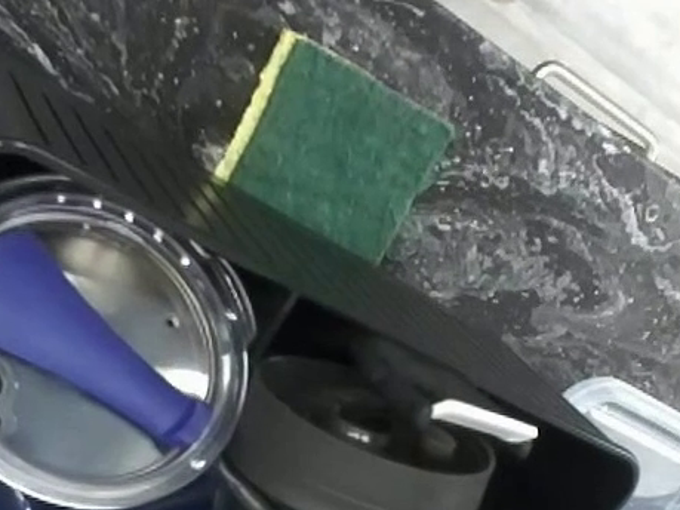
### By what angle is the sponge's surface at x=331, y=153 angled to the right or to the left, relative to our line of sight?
19 deg to the right

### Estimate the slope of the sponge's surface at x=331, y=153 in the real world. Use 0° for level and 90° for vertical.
3 deg

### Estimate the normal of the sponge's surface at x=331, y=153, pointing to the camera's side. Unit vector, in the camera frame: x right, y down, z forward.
x=0.32, y=0.33, z=-0.89

